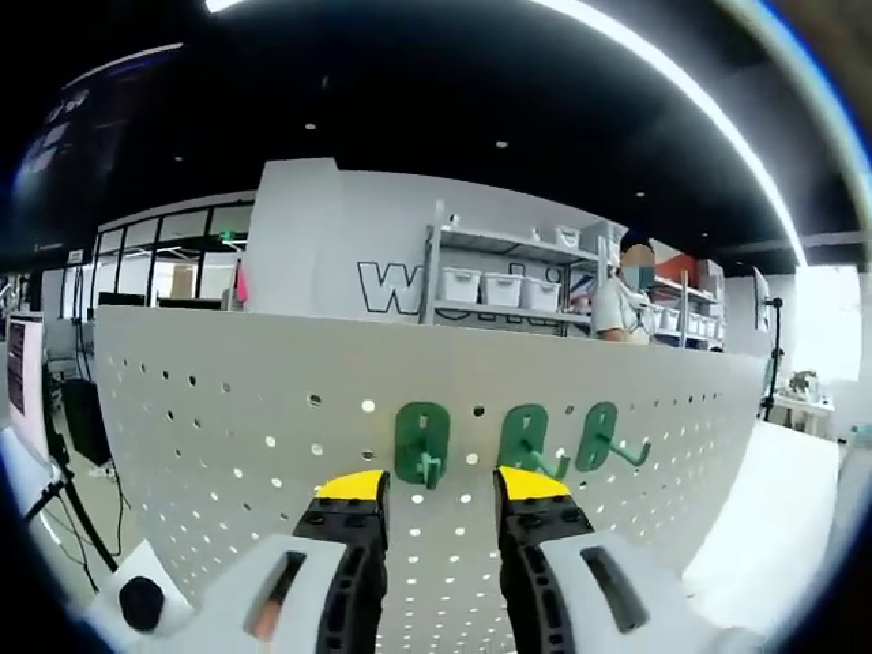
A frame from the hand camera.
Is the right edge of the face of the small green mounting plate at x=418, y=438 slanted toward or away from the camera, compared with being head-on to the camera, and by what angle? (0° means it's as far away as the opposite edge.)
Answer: Away from the camera by 3°
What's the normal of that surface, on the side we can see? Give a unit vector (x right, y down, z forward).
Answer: (0.11, 0.04, -0.99)
